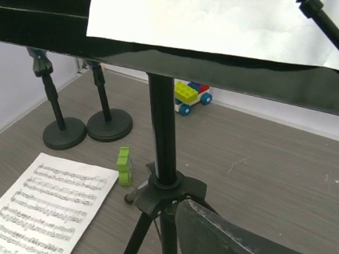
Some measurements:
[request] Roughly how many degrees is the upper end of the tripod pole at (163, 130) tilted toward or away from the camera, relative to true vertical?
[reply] toward the camera by 2 degrees
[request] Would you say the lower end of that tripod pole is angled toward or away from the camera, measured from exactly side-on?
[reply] away from the camera
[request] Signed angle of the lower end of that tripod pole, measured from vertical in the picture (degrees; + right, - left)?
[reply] 3
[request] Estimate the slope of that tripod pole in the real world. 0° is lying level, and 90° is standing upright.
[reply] 88 degrees
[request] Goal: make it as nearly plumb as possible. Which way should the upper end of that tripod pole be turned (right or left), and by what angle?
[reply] 0 degrees
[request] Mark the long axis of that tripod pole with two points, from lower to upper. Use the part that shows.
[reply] (167, 186) and (160, 72)
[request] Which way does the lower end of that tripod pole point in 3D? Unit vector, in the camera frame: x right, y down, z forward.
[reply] (0.04, 0.75, 0.66)
